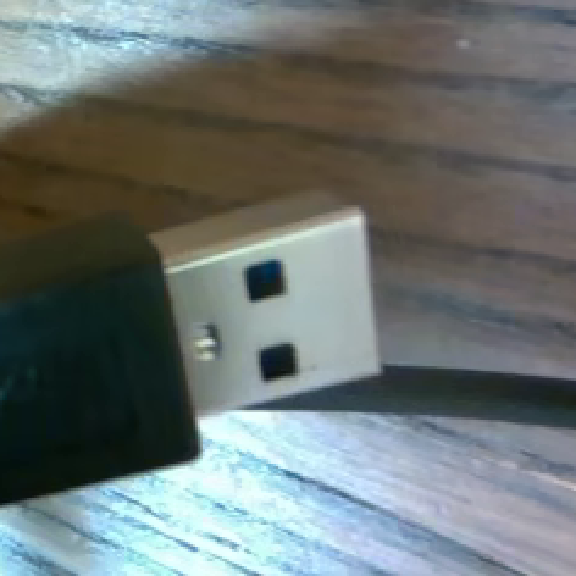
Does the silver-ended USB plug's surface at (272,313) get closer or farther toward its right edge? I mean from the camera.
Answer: Farther.
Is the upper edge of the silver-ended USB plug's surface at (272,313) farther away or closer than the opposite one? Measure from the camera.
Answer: Closer.
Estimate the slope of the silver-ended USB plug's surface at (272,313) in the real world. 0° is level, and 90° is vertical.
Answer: 31°.
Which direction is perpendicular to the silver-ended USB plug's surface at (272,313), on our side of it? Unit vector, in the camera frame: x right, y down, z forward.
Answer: x=0.51, y=0.35, z=-0.79
